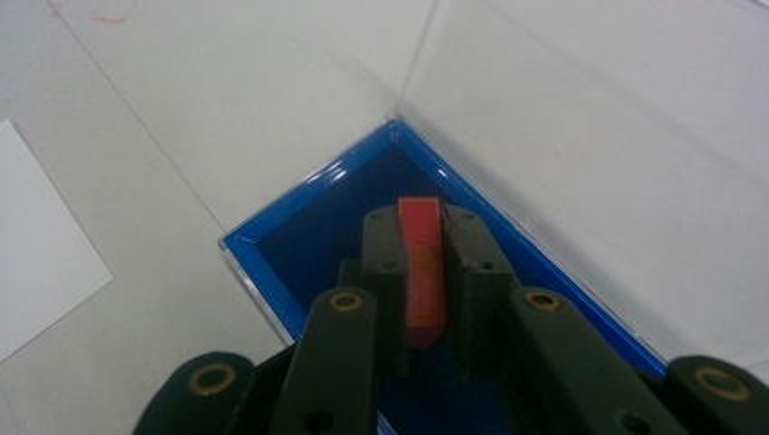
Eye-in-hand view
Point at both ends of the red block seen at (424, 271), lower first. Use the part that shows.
(429, 348) and (420, 197)
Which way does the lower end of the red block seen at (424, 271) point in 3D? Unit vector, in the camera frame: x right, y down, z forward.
x=0.00, y=0.86, z=-0.51
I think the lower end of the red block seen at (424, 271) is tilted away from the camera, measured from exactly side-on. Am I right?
No
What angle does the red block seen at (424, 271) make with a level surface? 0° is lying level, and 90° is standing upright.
7 deg
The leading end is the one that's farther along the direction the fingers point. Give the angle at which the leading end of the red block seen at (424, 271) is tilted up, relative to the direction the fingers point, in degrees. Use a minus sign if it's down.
42
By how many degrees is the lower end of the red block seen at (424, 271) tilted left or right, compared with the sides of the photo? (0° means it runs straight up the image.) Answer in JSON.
{"direction": "right", "degrees": 3}
